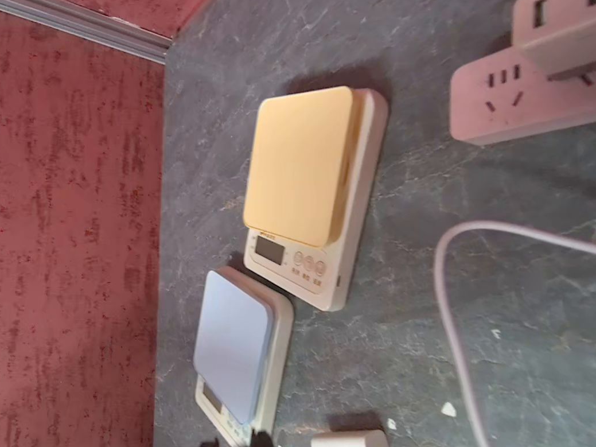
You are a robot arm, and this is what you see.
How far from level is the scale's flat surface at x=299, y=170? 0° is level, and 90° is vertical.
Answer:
1 deg
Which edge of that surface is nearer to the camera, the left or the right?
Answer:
Right
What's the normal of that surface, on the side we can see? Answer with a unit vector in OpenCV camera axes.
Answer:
x=-0.73, y=-0.07, z=-0.68
